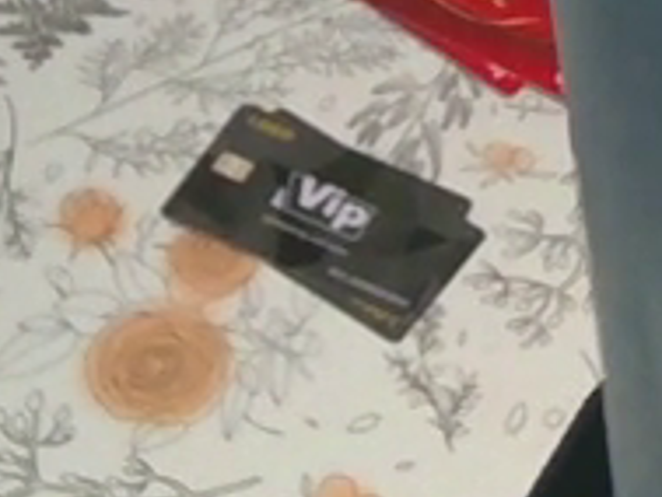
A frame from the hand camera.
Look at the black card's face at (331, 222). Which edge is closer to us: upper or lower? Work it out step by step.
Normal (right, down, forward): (0.12, -0.58, -0.81)
Result: Lower.

